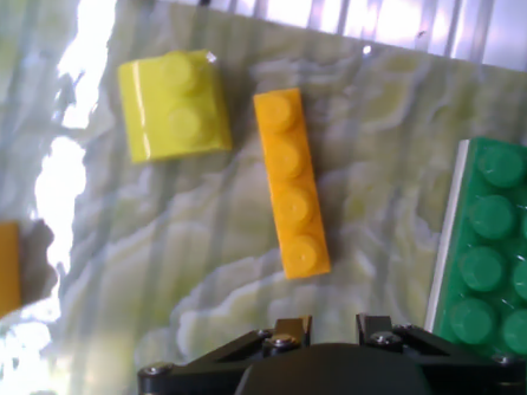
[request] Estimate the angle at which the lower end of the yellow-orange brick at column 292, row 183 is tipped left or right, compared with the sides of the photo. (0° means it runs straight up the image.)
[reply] 10° right
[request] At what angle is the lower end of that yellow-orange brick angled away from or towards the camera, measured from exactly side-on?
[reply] 0°
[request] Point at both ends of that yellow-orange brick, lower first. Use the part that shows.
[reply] column 308, row 276 and column 276, row 90
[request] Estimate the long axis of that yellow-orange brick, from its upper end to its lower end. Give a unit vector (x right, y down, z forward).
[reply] (0.17, 0.99, 0.01)
